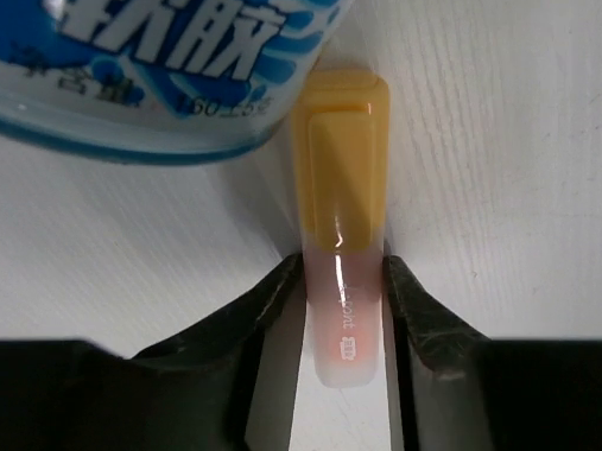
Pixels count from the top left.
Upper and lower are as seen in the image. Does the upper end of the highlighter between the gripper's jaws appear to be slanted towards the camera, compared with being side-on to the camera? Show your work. Ends: upper (x=336, y=70); lower (x=347, y=387)
Axis, lower to upper (right, down, forward): x=-0.08, y=-0.80, z=-0.59
Result: Yes
